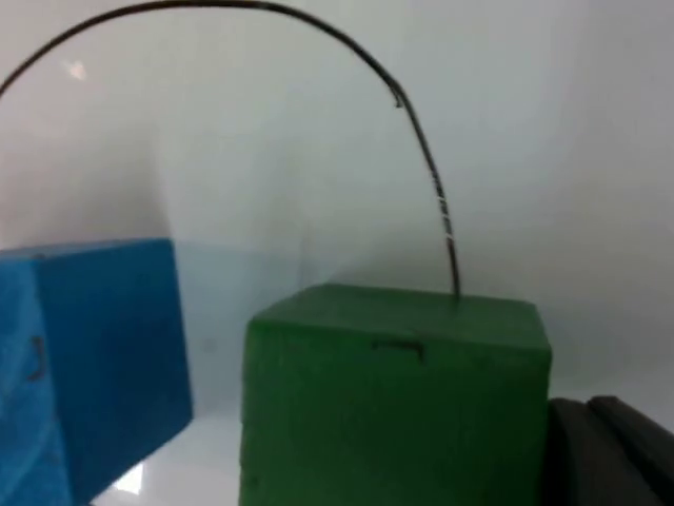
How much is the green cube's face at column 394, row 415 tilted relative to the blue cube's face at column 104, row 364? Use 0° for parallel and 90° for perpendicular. 86 degrees.
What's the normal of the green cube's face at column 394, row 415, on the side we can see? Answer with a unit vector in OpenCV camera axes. x=-0.19, y=0.01, z=-0.98
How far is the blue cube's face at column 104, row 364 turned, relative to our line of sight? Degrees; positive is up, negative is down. 4
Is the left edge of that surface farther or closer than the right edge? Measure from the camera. Closer.
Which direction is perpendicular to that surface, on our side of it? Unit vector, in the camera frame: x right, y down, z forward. x=0.96, y=-0.11, z=-0.27
